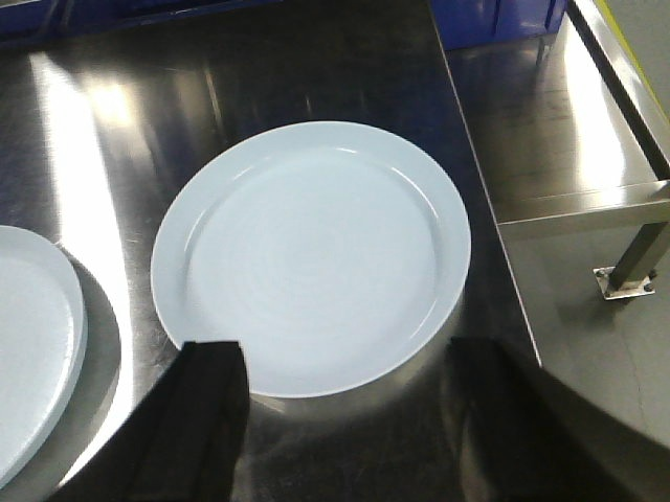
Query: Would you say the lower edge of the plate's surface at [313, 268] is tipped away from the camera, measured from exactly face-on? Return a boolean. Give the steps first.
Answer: Normal (right, down, forward): [-0.13, -0.53, -0.84]
Result: false
